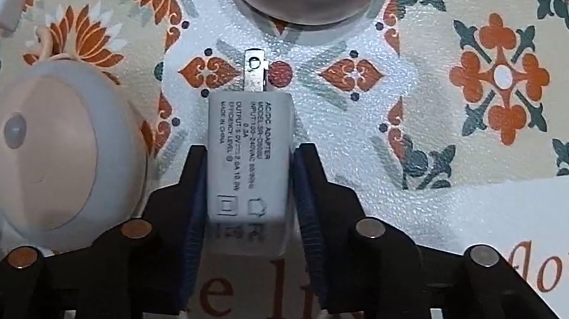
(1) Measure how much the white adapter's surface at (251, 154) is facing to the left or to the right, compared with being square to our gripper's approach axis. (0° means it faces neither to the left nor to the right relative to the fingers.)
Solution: left by 2 deg
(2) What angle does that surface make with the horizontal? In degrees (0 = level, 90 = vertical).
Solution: 8 deg
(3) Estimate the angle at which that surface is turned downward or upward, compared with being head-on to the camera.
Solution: down by 4 deg
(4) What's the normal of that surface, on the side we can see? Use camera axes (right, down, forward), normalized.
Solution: x=0.06, y=0.08, z=-1.00
